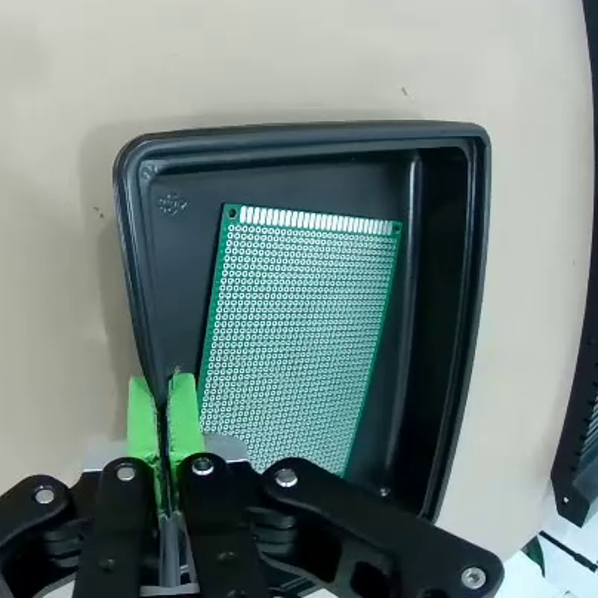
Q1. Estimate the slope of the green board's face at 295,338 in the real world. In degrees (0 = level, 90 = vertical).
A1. 1°

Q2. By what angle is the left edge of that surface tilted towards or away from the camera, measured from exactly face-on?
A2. 34° towards the camera

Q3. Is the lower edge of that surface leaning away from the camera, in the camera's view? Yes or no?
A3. yes

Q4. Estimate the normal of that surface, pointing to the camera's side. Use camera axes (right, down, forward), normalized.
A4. (0.53, 0.30, -0.79)

